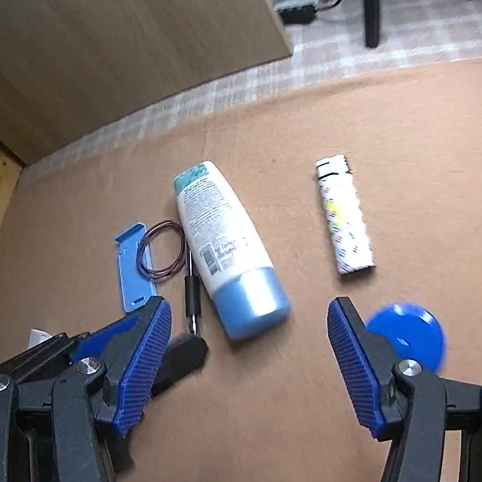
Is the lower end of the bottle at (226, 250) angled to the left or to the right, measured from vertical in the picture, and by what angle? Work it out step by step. Ends: lower (265, 330); upper (188, 169)
Result: 25 degrees to the right
